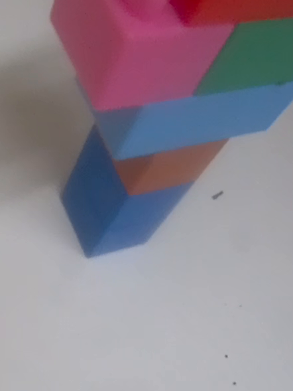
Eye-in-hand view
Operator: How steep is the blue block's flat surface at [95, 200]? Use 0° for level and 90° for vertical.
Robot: 85°
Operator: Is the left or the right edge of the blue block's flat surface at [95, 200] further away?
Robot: The left edge
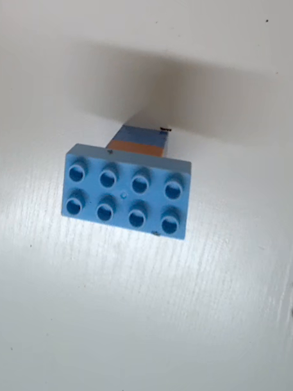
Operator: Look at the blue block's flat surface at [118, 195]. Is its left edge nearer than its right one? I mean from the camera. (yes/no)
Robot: No
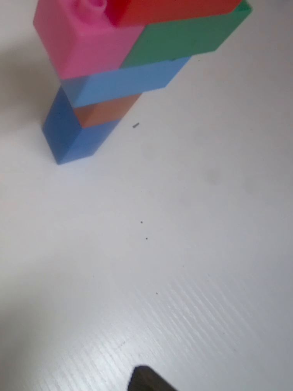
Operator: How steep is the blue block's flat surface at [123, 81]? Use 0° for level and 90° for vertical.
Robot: 86°
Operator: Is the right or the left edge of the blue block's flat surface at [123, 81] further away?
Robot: The right edge
